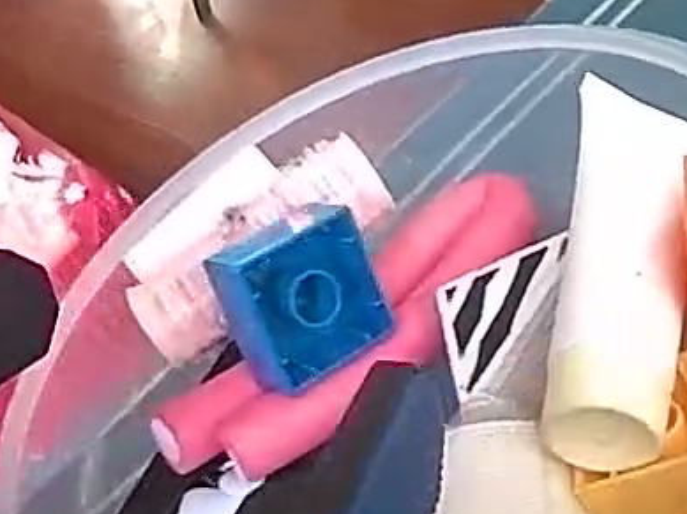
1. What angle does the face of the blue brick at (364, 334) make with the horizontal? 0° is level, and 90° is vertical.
69°
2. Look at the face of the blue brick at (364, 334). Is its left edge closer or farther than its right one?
Closer
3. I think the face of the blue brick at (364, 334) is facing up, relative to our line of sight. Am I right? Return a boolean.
False
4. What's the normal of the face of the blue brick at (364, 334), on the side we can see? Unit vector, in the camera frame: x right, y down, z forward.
[0.30, 0.09, -0.95]
